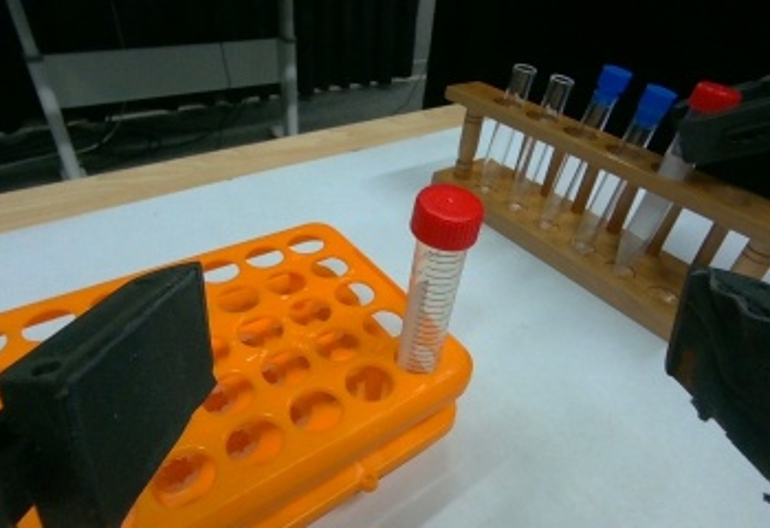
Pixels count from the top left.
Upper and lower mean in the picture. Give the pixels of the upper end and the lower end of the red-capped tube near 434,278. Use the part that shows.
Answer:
454,184 and 414,373
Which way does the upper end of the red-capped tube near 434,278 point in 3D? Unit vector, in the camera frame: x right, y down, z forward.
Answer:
x=0.10, y=-0.78, z=-0.61
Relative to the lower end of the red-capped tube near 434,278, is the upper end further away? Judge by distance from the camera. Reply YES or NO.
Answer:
NO
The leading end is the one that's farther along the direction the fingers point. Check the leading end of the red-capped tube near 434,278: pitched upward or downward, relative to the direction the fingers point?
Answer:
Down.
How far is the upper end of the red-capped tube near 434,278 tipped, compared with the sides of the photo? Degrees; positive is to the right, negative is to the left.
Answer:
12
